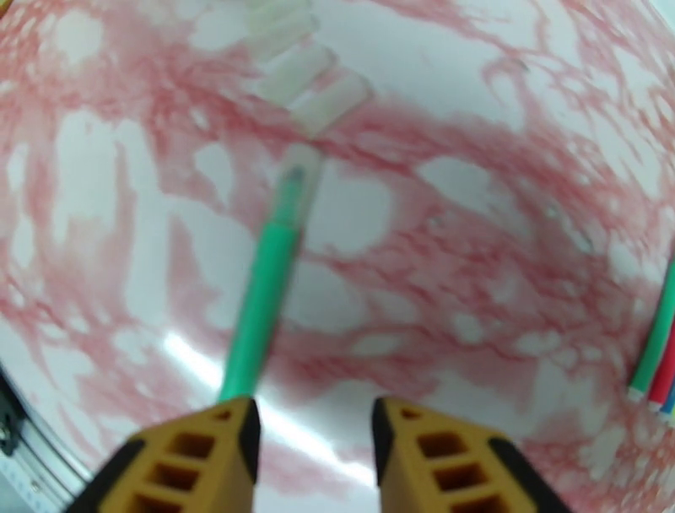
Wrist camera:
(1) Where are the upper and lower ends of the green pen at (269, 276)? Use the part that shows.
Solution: (310, 146) and (232, 405)
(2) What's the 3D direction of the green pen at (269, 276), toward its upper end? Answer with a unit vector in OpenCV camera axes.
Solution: [0.26, -0.95, 0.18]
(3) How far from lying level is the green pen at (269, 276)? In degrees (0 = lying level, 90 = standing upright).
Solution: 7°.
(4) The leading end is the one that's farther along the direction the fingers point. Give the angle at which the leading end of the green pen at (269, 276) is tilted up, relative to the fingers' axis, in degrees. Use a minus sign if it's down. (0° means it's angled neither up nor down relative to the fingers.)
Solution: 51
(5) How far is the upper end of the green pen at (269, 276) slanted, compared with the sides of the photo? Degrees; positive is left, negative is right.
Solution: -17
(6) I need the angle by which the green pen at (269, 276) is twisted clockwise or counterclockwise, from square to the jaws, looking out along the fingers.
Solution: Clockwise by 21°.
